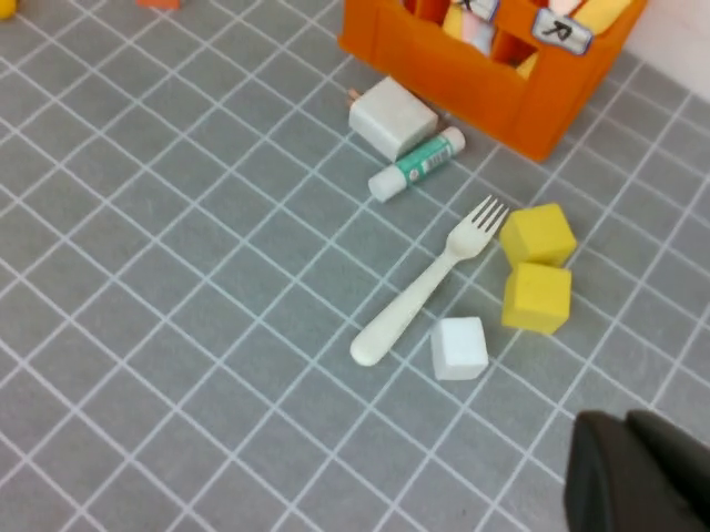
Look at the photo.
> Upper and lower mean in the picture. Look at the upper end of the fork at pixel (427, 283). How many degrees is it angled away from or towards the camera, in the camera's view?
Away by 29°.
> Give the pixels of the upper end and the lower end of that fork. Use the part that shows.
(500, 202) and (356, 361)
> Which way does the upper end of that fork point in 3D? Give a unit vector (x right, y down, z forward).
x=0.64, y=-0.65, z=0.42
